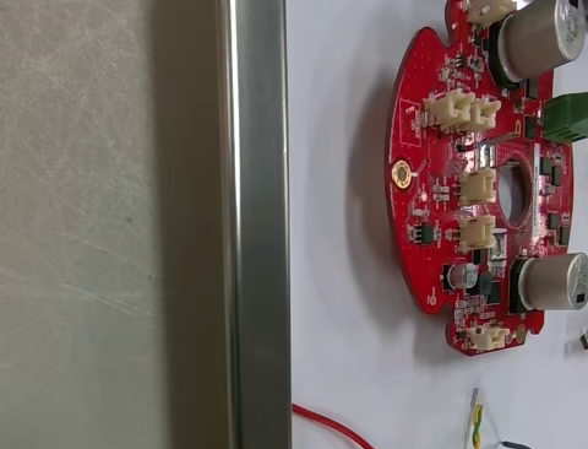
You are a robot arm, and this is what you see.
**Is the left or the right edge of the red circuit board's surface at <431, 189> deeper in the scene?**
Right

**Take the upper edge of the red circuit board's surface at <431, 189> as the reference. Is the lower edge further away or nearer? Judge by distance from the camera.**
Nearer

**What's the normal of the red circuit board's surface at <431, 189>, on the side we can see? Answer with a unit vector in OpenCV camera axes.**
(0.52, -0.14, -0.84)

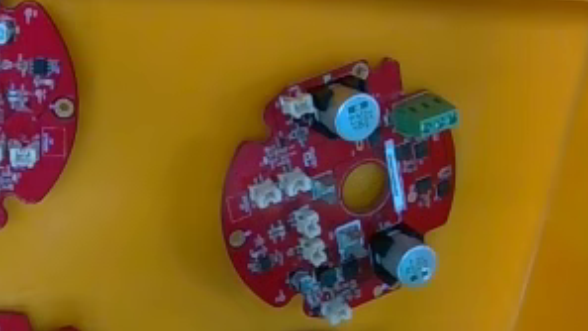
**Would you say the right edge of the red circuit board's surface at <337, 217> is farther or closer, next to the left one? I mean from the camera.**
Farther

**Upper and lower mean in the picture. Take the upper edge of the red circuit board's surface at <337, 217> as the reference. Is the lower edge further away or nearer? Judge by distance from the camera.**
Further away

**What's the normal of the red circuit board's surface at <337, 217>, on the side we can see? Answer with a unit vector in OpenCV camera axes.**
(0.47, 0.30, -0.83)

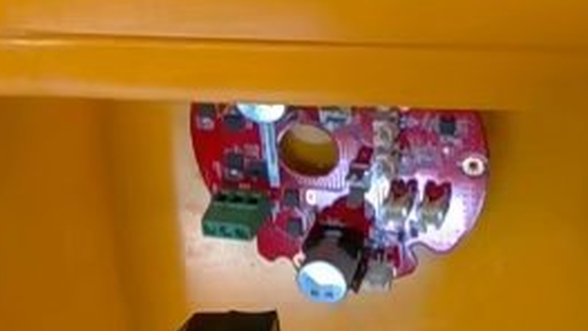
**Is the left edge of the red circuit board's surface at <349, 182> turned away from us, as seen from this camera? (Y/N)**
Y

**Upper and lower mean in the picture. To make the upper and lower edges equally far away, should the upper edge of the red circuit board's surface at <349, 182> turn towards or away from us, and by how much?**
Turn it 36° away from us

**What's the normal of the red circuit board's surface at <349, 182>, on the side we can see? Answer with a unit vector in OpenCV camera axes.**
(-0.32, 0.55, -0.77)

